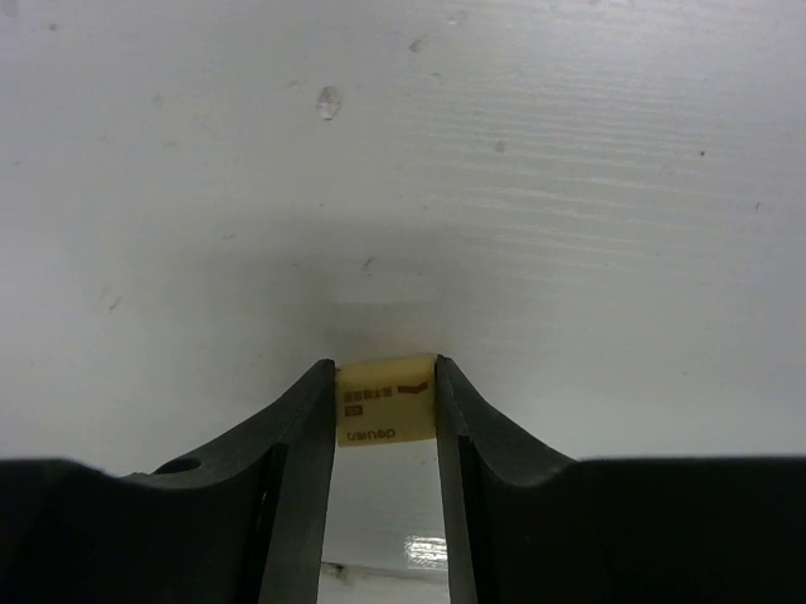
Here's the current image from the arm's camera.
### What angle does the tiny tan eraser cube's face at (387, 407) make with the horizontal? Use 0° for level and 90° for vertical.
11°

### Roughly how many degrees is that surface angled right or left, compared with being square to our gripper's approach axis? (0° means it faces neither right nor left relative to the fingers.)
5° left

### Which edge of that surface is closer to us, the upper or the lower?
upper

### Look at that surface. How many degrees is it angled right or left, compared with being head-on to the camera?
6° left

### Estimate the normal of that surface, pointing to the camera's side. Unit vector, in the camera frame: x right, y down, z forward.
(-0.08, 0.13, -0.99)

